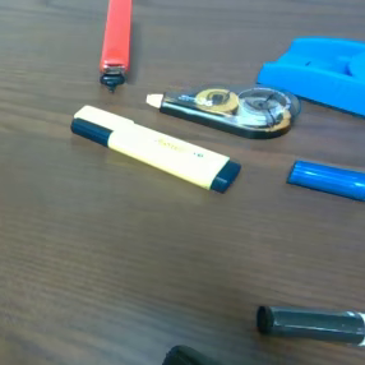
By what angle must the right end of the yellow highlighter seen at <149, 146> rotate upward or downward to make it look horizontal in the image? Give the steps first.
Ends: right <232, 181>; left <74, 115>
Result: turn it 23° up
